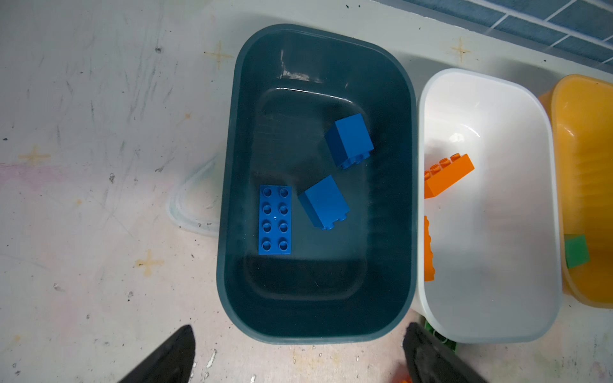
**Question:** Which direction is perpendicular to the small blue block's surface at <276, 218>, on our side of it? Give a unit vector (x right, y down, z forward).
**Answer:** (0.19, -0.17, -0.97)

